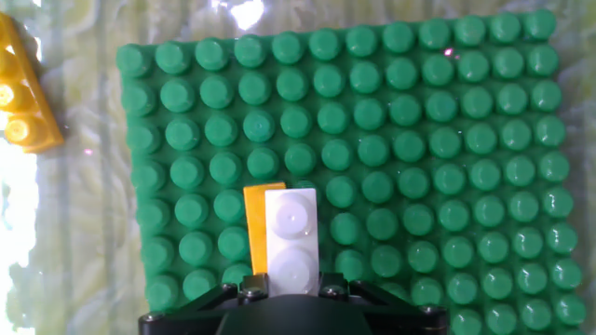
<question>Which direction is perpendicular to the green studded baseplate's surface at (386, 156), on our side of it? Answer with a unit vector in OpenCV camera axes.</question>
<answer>(0.05, 0.01, -1.00)</answer>
